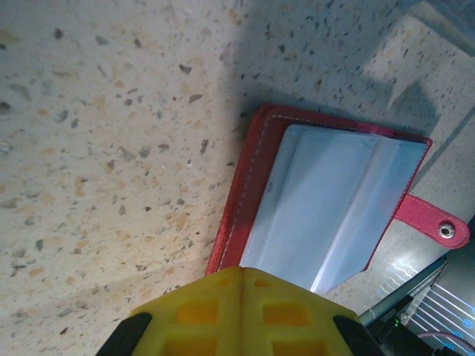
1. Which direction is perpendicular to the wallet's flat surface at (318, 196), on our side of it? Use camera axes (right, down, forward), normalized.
x=0.59, y=0.43, z=-0.68
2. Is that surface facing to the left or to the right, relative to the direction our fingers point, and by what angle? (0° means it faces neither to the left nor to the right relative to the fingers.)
to the right by 38°
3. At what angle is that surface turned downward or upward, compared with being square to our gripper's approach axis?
downward by 5°
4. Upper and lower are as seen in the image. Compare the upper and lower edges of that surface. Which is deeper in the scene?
the lower edge
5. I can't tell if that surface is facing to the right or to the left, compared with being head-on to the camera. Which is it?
to the right
